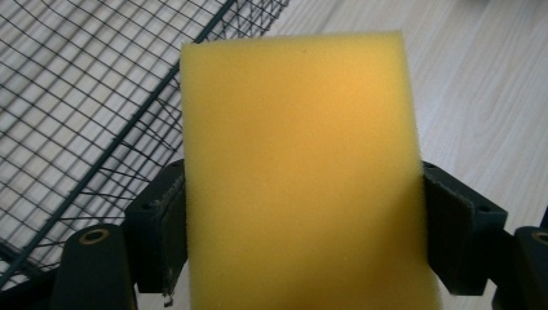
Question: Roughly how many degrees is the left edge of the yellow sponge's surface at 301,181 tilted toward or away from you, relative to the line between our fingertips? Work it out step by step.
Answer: Normal (right, down, forward): [0.04, -0.04, -1.00]
Line between the fingertips: [1.00, 0.00, 0.00]
Result: toward me by 2 degrees

